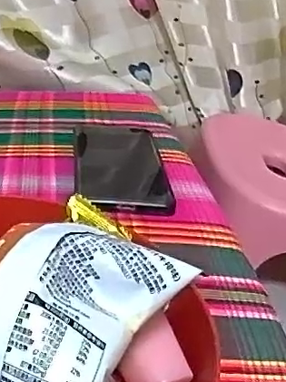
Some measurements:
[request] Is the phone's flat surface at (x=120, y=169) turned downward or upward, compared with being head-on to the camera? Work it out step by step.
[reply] Normal (right, down, forward): (0.08, -0.89, -0.44)
Result: up
